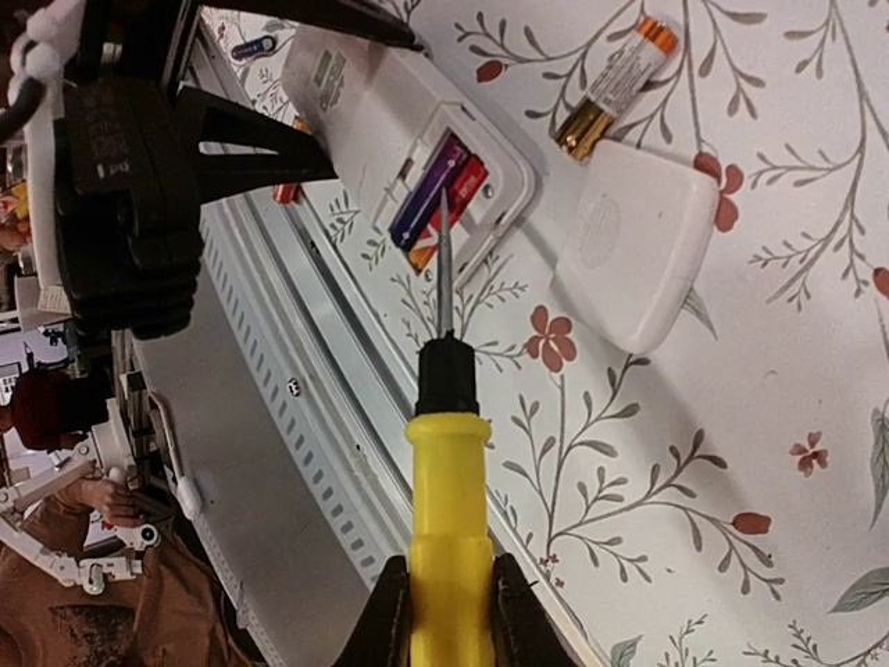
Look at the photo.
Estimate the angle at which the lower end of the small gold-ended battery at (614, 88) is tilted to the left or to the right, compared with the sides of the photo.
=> 38 deg left
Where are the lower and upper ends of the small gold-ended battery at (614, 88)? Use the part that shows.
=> (565, 151) and (664, 25)
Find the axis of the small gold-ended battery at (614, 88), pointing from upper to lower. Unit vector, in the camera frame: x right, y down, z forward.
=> x=-0.47, y=0.58, z=0.66
